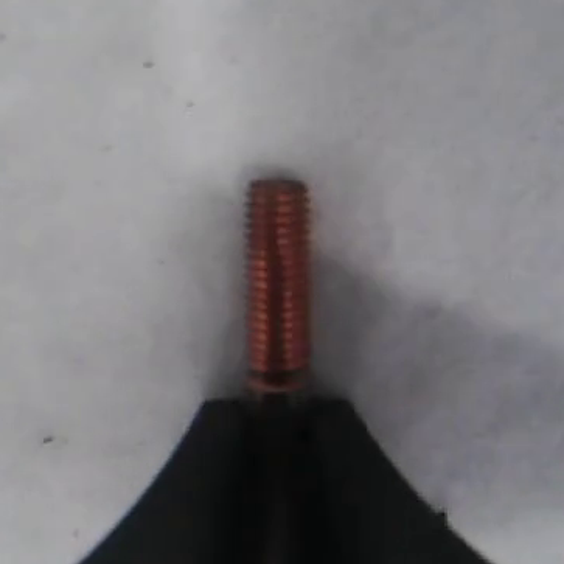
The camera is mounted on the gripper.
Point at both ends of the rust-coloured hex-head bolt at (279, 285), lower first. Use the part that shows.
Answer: (281, 393) and (276, 179)
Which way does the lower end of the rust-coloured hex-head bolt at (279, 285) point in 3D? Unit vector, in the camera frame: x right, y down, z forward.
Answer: (0.02, 0.98, 0.19)
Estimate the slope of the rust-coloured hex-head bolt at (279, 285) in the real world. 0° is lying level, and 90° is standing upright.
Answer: 6°
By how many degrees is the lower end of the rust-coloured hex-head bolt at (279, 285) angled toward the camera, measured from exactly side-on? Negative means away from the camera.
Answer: -11
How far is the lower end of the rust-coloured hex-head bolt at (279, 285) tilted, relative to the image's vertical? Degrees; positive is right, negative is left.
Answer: 1
